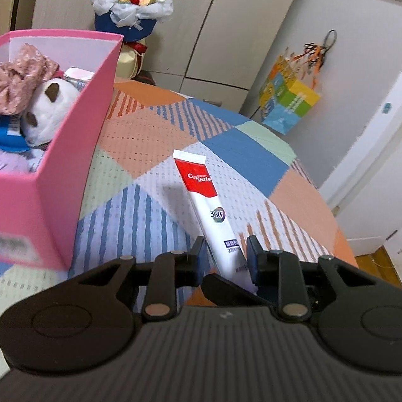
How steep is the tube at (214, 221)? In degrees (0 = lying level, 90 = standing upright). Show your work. Ends: upper (184, 145); lower (246, 296)
Axis, lower to upper (right, down, forward): (-0.34, -0.86, 0.38)
Up: (0.31, -0.64, -0.71)
Result: 10 deg
